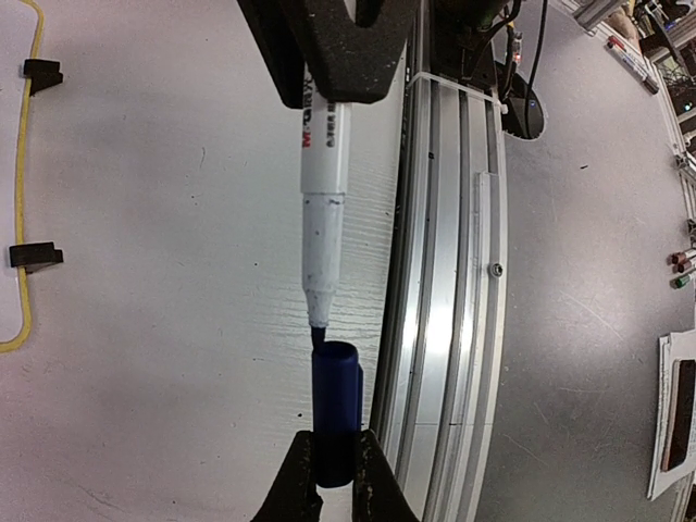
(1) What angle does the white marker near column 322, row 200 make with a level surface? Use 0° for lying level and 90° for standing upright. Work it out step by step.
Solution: Ends: upper column 328, row 72; lower column 318, row 328
Axis, lower to upper (right, down, forward): (0.05, -0.97, -0.24)
Up: (0.25, -0.19, -0.95)
Result: 25°
